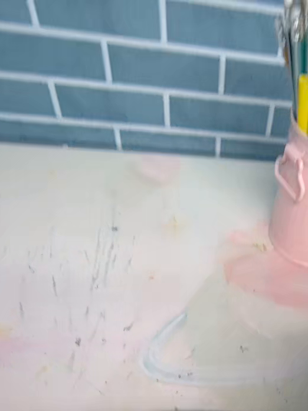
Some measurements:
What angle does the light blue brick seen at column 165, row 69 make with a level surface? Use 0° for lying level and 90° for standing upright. 0 degrees.
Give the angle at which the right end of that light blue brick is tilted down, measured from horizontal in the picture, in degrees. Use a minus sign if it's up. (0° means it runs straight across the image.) 6
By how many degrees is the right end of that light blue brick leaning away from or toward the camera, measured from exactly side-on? 4 degrees toward.
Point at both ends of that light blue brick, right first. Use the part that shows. column 218, row 75 and column 110, row 63
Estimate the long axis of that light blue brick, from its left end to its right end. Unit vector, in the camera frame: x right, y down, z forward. [0.99, 0.00, -0.10]
